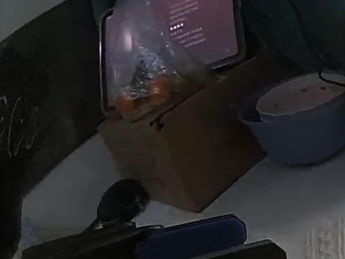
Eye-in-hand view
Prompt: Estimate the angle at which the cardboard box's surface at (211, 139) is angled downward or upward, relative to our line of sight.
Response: Down by 2 degrees.

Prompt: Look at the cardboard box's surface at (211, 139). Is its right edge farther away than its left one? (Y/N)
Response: Y

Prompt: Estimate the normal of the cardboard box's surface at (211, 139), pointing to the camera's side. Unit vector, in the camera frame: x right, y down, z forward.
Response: (0.47, 0.00, -0.88)

